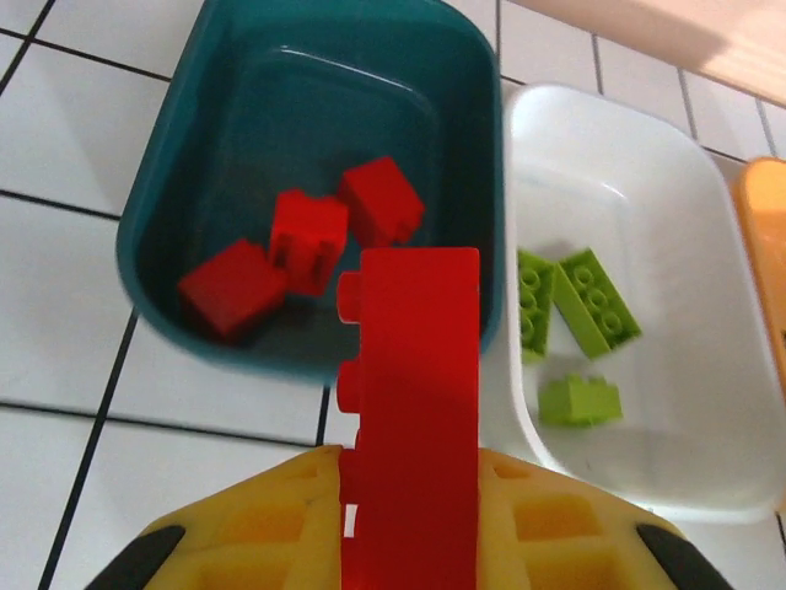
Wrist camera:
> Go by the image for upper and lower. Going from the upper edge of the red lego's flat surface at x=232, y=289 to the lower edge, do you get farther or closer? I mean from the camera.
Closer
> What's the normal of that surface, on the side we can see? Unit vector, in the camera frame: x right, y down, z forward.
[0.32, -0.36, -0.88]
